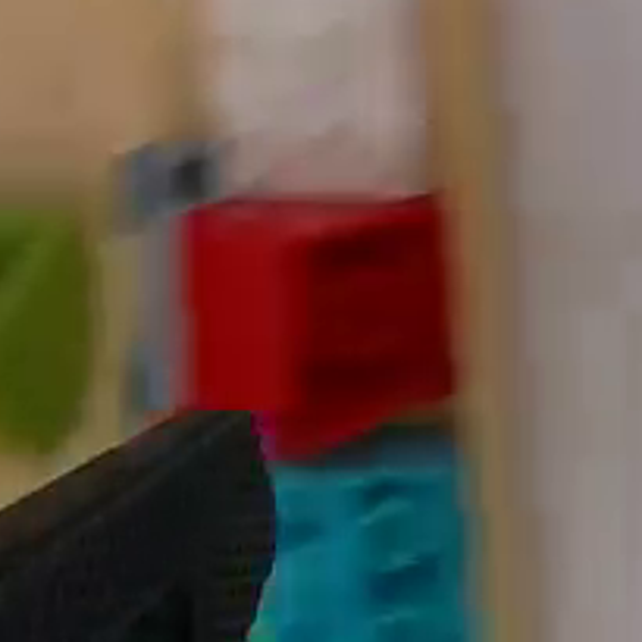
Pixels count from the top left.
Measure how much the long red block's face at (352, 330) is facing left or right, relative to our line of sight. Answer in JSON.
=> {"direction": "right", "degrees": 26}
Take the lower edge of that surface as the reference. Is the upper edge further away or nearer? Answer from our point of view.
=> nearer
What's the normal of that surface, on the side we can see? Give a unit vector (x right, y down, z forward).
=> (0.41, 0.20, -0.89)
